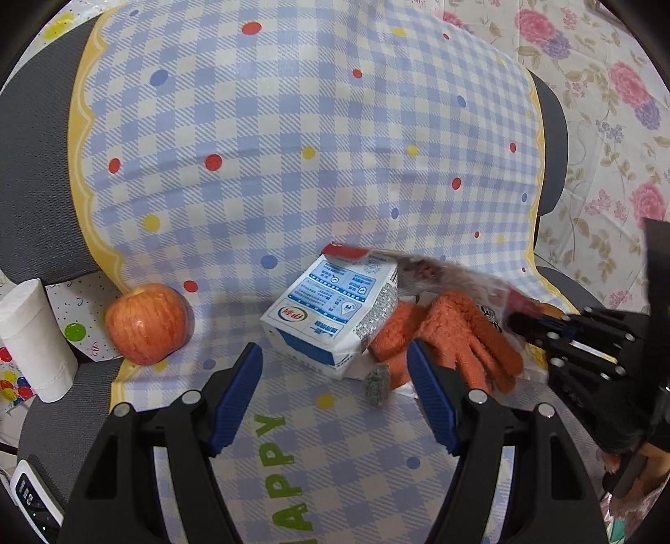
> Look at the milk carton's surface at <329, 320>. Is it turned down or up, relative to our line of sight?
up
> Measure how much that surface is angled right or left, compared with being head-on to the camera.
right by 5°
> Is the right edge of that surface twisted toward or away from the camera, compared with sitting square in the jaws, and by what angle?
away by 4°
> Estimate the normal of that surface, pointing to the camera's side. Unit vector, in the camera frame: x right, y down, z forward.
[0.08, -0.81, -0.58]
